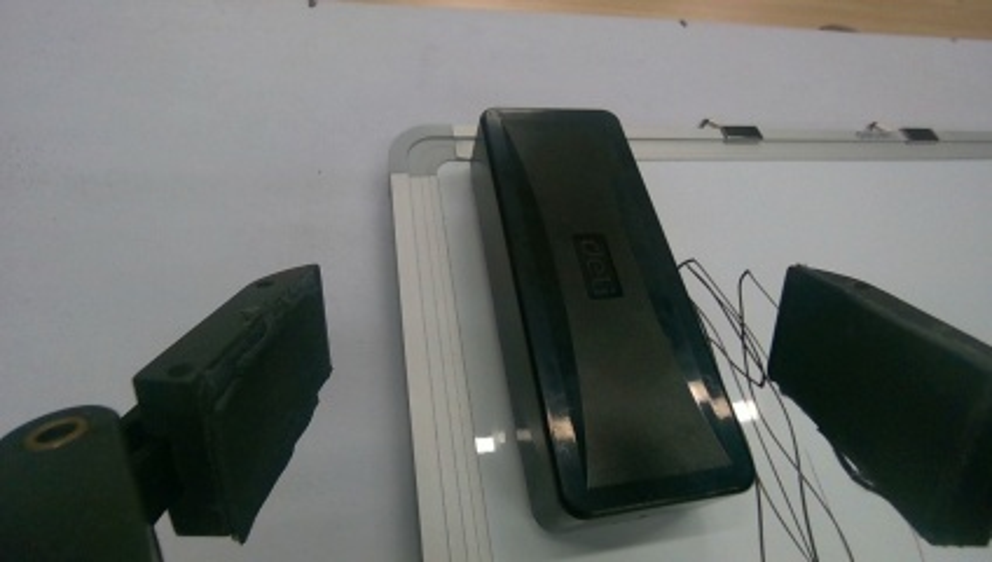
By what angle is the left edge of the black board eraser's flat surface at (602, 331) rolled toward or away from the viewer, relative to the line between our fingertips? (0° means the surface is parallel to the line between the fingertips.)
toward the viewer by 8°

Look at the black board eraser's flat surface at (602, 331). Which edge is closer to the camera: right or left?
the left edge

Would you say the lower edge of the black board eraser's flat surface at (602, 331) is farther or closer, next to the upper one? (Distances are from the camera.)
closer

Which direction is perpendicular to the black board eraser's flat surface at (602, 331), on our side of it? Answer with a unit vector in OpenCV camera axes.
x=0.14, y=-0.50, z=-0.85

